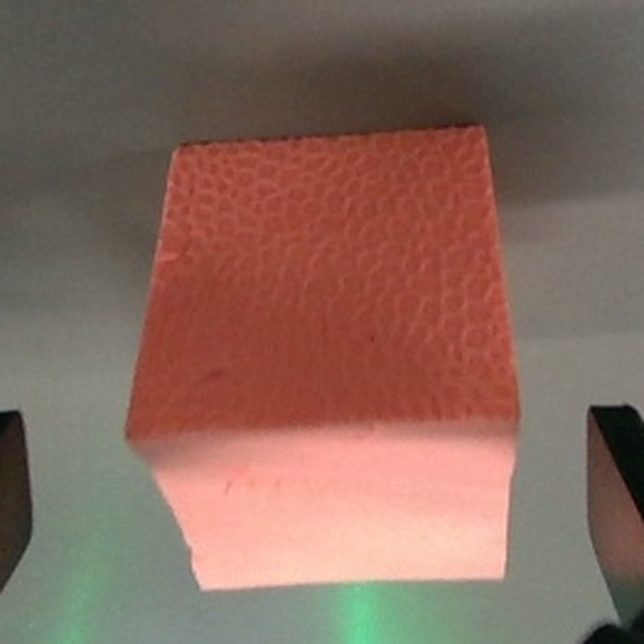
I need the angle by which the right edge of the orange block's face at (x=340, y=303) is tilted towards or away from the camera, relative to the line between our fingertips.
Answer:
Towards by 6°
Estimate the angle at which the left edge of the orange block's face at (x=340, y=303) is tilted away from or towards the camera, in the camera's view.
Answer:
Away by 9°
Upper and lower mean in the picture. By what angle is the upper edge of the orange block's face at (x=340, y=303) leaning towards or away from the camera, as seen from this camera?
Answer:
Away by 31°
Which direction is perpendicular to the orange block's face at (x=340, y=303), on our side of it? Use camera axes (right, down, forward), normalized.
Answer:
x=-0.14, y=-0.50, z=-0.85
